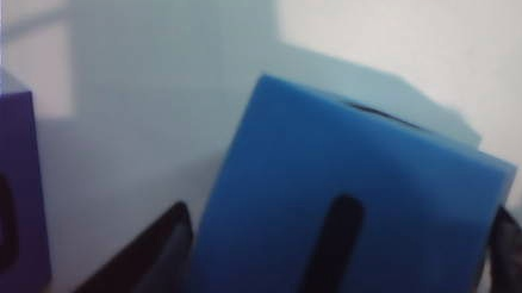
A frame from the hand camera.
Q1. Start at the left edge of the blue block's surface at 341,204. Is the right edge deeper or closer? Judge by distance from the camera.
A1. closer

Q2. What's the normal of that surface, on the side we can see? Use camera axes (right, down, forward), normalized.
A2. (-0.36, 0.00, -0.93)

